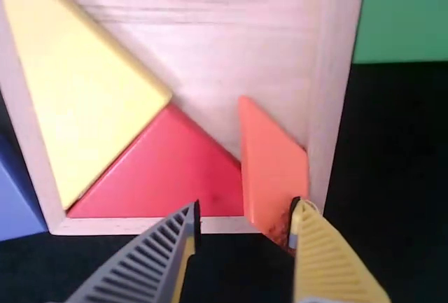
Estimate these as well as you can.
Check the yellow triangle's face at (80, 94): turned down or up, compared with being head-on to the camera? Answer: down
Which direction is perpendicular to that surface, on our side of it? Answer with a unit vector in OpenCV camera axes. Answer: (0.00, 0.41, -0.91)
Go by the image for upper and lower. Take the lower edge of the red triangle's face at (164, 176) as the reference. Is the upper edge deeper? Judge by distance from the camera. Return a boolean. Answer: false
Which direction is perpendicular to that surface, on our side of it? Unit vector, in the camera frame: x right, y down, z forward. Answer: (-0.02, 0.43, -0.90)
